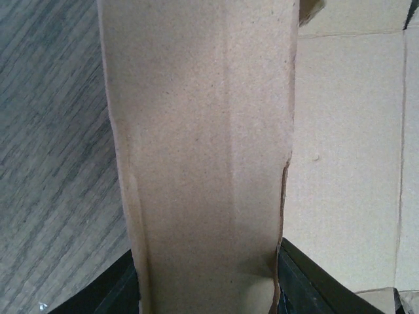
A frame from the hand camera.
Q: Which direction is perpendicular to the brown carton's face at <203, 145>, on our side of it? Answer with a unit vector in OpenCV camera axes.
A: [0.10, 0.17, -0.98]
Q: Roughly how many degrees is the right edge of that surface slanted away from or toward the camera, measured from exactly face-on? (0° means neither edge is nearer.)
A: 5 deg away
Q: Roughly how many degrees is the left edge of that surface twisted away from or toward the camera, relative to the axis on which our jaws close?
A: 7 deg toward
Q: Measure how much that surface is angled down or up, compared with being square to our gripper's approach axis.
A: 15 deg up
